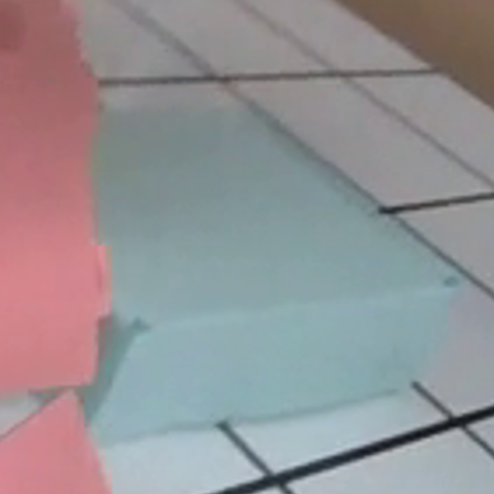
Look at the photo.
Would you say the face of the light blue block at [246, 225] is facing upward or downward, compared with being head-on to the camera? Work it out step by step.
Normal (right, down, forward): [0.45, -0.78, -0.44]
Result: up
